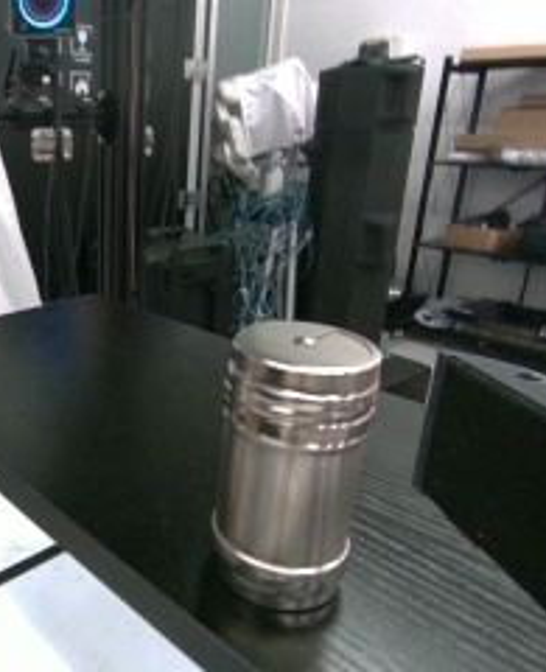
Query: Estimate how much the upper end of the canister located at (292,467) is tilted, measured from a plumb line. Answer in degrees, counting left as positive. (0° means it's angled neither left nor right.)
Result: 1
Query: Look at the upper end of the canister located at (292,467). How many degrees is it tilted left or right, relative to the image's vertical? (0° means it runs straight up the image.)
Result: 6° right
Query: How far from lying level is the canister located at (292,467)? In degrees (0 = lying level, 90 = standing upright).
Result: 87°
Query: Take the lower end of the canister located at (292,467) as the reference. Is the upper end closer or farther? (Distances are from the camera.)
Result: Closer
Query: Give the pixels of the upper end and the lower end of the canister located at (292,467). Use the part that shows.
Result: (307,321) and (274,623)
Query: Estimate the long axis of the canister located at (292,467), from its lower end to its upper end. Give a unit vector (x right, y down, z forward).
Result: (0.08, -0.95, -0.29)
